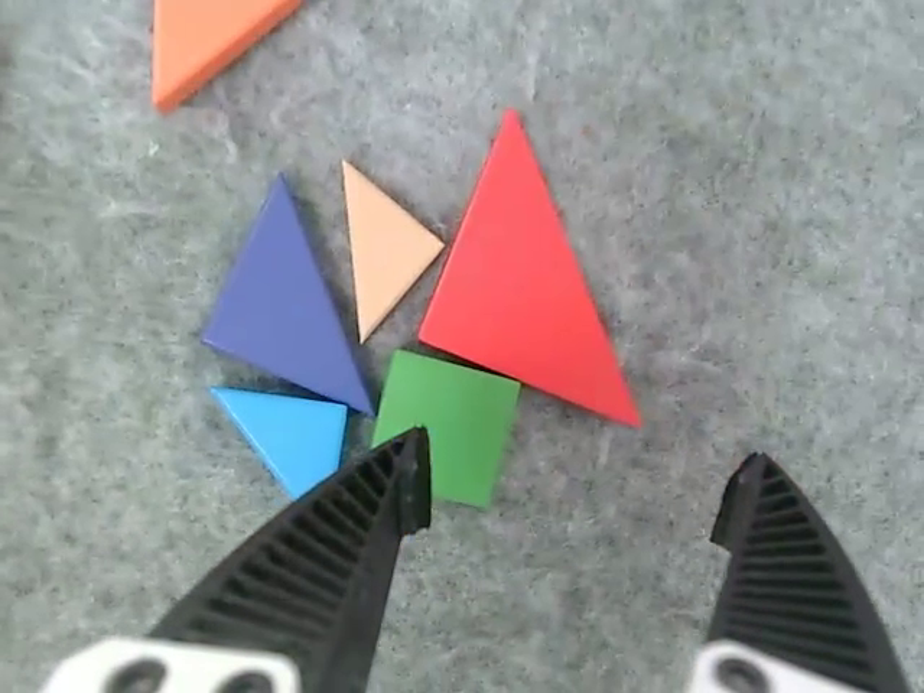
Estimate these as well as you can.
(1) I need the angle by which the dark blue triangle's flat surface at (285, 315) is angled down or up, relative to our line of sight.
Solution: up by 3 degrees
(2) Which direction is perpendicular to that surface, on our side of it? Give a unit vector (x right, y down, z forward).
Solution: x=0.19, y=-0.01, z=-0.98
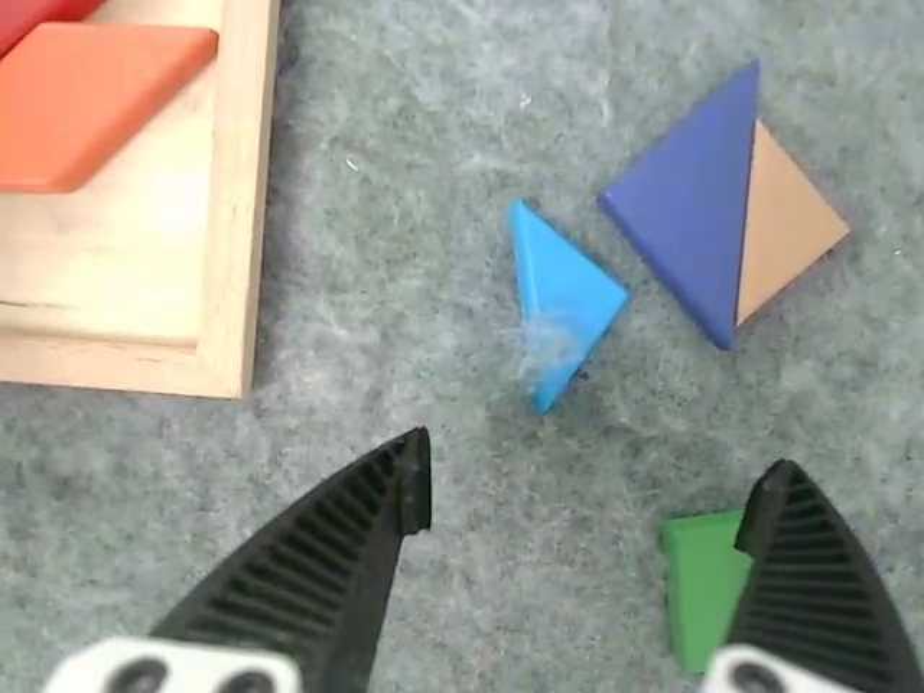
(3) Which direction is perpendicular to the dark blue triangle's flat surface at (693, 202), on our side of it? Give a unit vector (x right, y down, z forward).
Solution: x=0.03, y=0.05, z=-1.00
